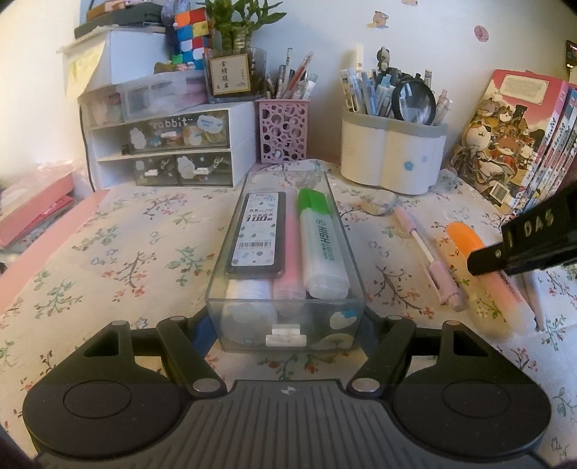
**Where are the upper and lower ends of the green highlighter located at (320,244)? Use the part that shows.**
(308,187) and (330,301)

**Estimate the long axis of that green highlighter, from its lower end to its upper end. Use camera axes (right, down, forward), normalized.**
[0.00, -0.49, 0.87]

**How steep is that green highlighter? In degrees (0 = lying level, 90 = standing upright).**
4°

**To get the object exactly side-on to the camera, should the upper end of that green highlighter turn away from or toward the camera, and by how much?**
Turn it 62° toward the camera

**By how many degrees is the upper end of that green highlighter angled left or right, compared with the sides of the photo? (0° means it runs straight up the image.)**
11° left

